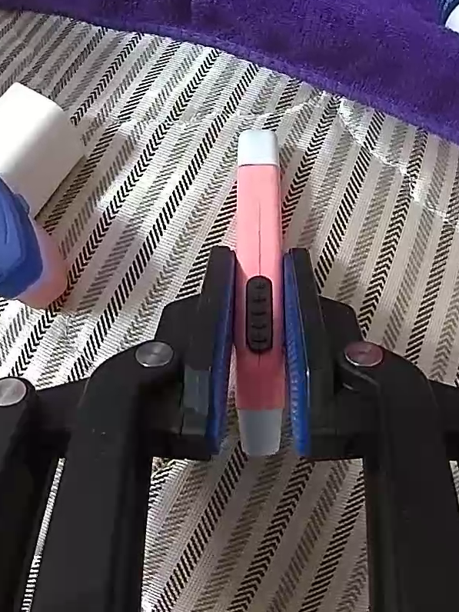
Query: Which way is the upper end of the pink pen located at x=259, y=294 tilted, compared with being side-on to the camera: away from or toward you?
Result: Away
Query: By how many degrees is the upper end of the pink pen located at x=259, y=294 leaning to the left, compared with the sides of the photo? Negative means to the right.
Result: 0
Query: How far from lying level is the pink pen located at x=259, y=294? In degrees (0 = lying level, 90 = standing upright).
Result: 4 deg
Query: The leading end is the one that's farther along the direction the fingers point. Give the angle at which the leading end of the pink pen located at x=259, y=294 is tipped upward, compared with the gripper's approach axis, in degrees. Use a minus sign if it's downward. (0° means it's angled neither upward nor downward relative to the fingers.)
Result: 45
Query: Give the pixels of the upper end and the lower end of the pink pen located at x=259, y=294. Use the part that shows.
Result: x=259, y=130 and x=259, y=455
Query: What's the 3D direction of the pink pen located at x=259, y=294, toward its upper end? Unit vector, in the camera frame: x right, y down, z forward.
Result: x=0.02, y=-0.98, z=0.18
